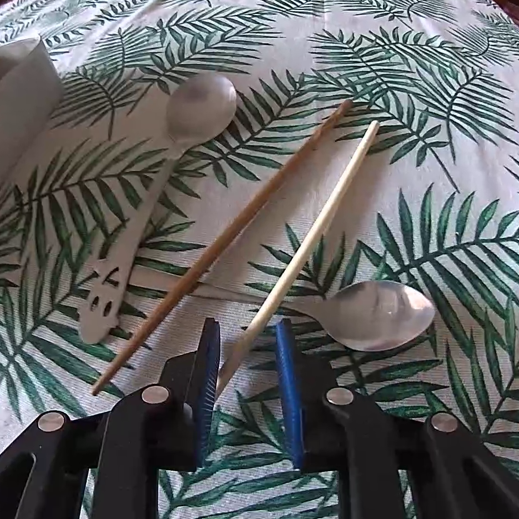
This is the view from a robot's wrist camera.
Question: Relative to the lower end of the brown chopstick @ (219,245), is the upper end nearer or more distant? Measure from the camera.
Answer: More distant.

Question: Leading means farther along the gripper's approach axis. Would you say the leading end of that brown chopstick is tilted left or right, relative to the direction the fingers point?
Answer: Right.

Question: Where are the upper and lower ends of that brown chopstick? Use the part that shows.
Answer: (350,100) and (92,394)

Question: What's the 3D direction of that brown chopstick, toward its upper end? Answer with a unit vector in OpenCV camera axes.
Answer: [0.59, -0.73, 0.36]

